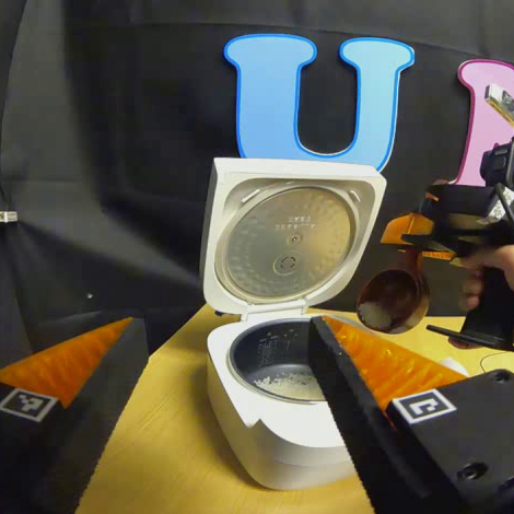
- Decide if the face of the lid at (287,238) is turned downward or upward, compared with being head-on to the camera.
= down
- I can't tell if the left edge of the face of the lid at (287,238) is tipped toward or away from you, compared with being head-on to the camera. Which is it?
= toward
